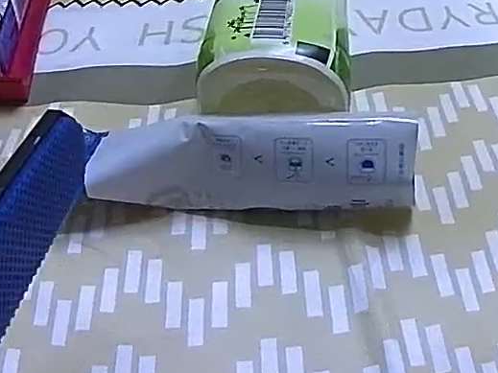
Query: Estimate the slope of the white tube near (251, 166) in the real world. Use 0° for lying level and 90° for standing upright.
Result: 4°
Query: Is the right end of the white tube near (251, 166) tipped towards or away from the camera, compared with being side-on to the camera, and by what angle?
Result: towards the camera by 9°
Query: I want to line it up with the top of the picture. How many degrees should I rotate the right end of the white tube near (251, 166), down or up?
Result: 0°
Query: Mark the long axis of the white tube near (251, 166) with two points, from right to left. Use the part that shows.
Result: (419, 160) and (84, 160)
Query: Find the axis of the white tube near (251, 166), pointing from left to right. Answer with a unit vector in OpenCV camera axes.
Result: [0.99, -0.01, -0.15]
